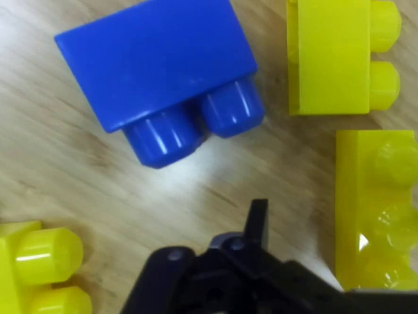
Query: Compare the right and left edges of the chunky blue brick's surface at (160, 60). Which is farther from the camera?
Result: left
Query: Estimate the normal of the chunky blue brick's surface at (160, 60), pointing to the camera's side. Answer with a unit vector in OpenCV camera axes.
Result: (-0.12, 0.09, -0.99)
